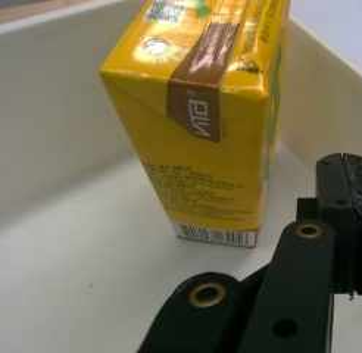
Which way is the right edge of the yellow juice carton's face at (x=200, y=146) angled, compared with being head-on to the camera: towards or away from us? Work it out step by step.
Normal (right, down, forward): [-0.26, 0.84, -0.48]
Result: towards
